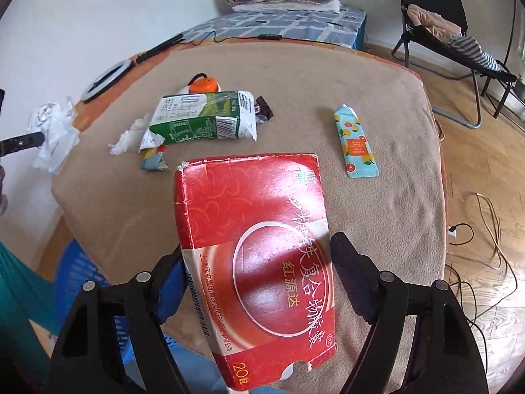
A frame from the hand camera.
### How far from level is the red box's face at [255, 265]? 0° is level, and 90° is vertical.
39 degrees

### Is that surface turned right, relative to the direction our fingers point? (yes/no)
yes

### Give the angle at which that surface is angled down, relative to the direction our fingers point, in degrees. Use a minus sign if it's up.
-23

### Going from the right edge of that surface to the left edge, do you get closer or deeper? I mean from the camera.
closer

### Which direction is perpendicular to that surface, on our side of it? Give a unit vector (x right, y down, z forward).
x=0.39, y=-0.05, z=-0.92

